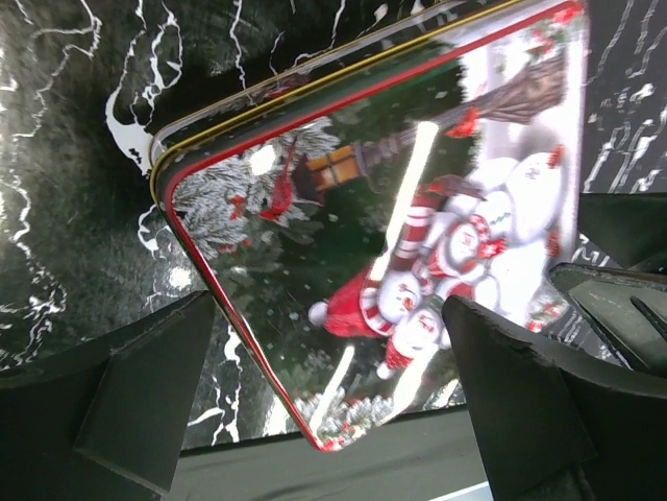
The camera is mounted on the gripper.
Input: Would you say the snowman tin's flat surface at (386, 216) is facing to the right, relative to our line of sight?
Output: yes
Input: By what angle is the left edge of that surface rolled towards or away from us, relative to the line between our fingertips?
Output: towards us by 24°
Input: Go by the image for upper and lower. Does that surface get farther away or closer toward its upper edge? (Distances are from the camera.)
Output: closer
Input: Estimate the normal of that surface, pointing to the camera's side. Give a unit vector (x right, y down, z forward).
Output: x=0.41, y=0.44, z=-0.80
